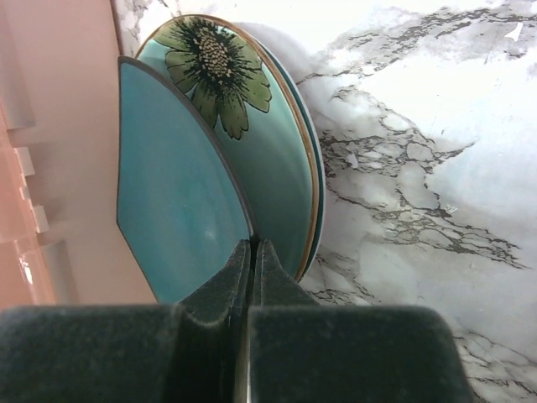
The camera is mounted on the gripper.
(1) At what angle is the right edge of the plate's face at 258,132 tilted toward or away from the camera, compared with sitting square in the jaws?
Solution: 41° toward
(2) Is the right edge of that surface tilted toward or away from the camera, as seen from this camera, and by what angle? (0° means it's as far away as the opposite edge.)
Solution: 43° toward
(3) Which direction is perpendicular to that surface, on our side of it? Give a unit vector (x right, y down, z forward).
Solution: [-0.66, 0.20, -0.72]
